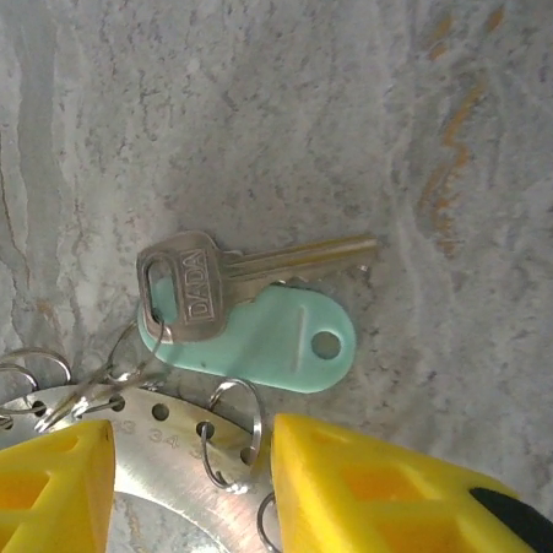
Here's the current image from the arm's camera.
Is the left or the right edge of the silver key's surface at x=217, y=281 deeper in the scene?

The left edge

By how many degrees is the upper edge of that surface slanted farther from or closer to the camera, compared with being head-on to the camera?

6 degrees closer to the camera

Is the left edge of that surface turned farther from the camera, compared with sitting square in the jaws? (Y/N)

Y

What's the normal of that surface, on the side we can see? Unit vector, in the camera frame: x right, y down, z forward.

[-0.14, 0.10, -0.98]

